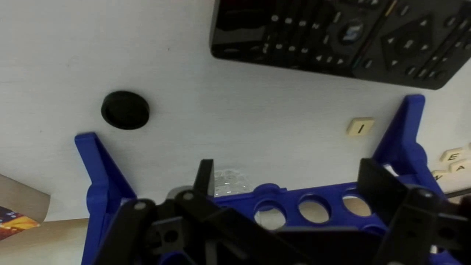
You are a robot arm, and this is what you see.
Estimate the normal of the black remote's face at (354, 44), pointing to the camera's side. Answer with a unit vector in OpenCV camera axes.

(0.09, 0.74, -0.67)

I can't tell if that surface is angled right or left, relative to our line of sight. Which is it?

Right.

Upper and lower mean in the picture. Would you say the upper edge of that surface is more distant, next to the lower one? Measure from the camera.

No.

